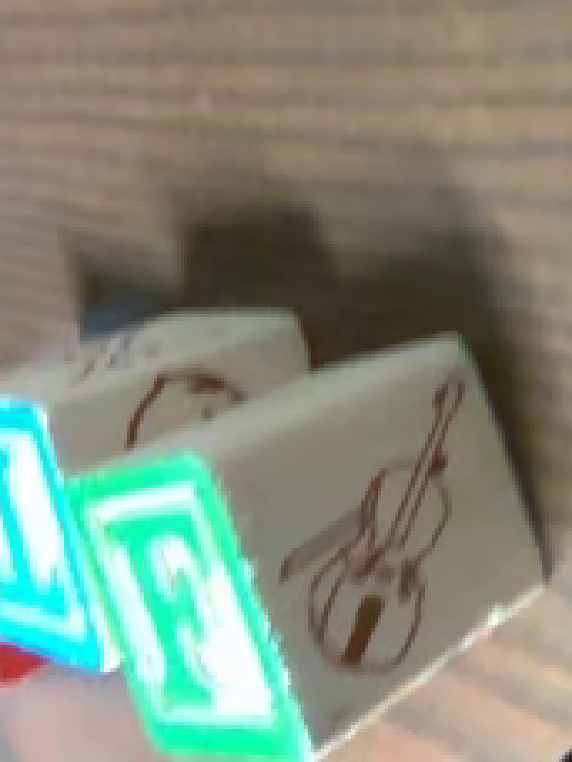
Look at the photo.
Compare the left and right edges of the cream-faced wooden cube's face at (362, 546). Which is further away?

right

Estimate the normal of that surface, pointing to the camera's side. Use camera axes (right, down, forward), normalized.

(0.47, -0.06, -0.88)

